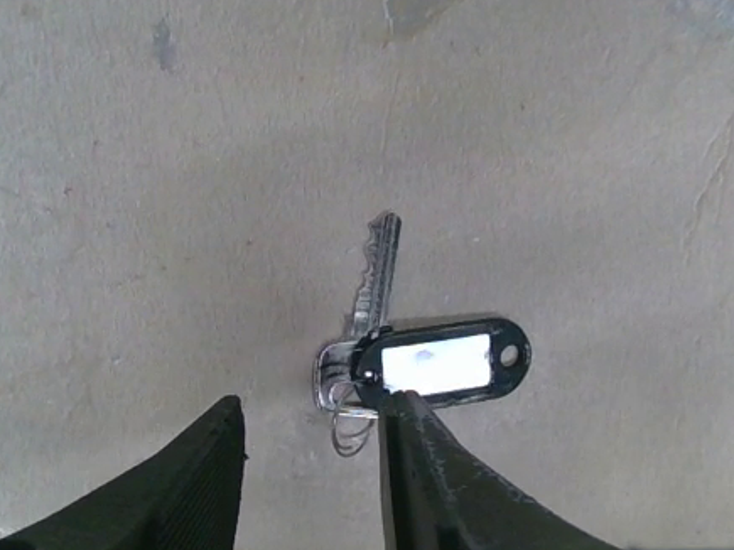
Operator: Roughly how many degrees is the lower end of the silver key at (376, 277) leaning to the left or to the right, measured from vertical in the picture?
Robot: left by 12°
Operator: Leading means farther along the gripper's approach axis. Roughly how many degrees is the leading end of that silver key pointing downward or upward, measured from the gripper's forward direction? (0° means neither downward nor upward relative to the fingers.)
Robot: up by 50°
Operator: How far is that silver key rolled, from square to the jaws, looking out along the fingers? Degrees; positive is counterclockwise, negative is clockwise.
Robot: -14
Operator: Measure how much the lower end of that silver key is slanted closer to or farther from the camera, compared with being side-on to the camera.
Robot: farther by 7°
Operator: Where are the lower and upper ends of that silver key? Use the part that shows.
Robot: (363, 341) and (390, 212)
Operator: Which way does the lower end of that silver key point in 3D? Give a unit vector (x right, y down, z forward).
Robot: [-0.20, 0.97, 0.13]
